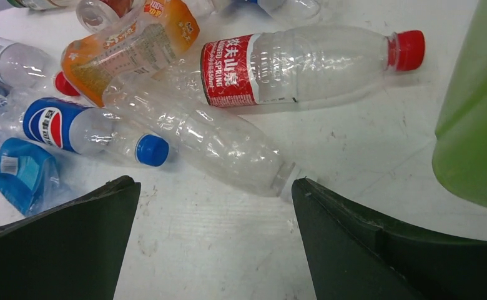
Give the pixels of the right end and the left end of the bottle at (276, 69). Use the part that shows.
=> (424, 50) and (155, 84)
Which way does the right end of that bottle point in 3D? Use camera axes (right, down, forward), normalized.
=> [0.99, -0.08, -0.09]
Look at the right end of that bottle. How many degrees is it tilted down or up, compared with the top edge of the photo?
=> up by 7°
